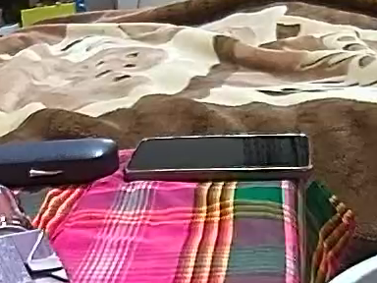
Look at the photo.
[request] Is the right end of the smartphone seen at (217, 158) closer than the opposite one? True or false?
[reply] true
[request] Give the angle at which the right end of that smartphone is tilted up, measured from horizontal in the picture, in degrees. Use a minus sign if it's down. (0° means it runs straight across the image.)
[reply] 1
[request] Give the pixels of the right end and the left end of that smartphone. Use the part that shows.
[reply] (310, 156) and (124, 161)
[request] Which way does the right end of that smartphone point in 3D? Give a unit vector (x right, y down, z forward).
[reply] x=0.98, y=-0.03, z=-0.18
